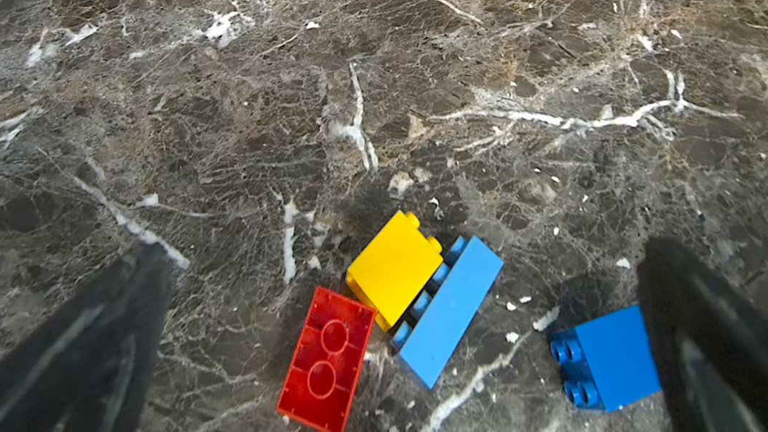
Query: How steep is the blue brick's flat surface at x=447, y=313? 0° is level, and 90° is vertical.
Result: 0°
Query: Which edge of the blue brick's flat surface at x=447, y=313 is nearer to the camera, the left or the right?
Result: left
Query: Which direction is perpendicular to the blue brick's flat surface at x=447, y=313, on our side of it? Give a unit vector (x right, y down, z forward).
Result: [0.10, -0.25, -0.96]
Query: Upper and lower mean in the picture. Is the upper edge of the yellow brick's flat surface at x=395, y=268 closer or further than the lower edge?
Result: further
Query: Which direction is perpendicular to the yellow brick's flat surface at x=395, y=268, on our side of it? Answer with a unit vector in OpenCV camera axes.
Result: [0.10, -0.26, -0.96]
